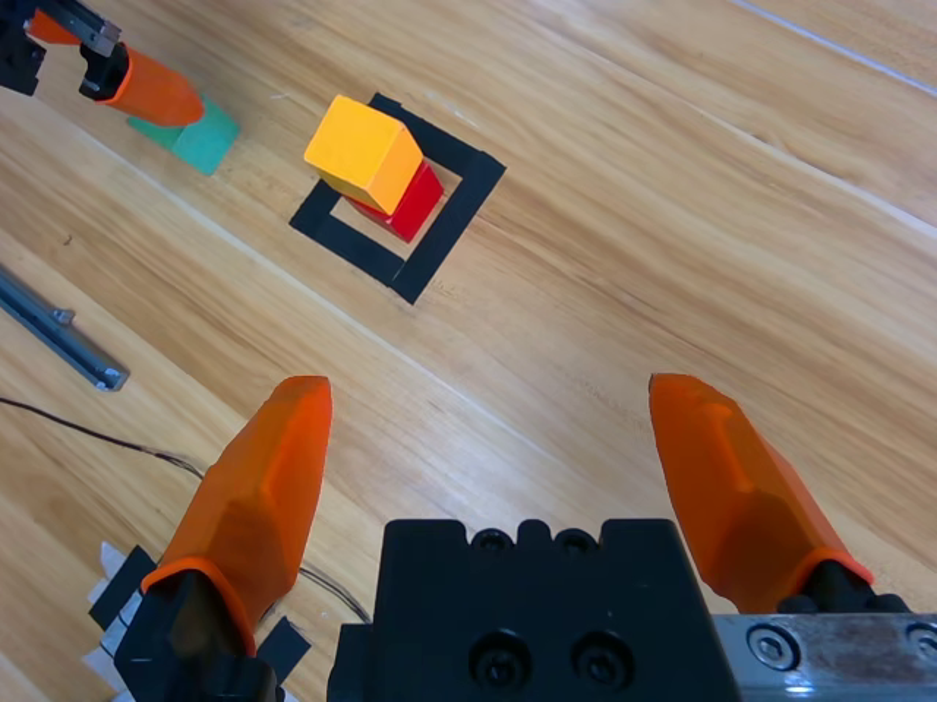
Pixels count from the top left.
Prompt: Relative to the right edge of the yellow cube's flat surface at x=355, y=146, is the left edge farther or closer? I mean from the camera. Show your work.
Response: Normal (right, down, forward): x=-0.20, y=-0.11, z=-0.97
Result: Farther.

